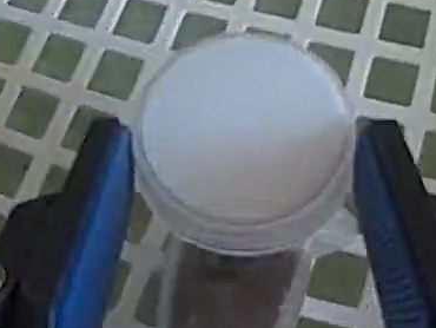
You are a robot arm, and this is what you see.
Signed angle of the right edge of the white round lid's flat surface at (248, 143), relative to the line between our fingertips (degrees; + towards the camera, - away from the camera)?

2

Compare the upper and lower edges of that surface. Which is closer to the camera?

Lower

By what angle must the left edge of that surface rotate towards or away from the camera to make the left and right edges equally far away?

Turn it 1° towards the camera

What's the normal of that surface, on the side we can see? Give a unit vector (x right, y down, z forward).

(-0.06, -0.37, -0.93)

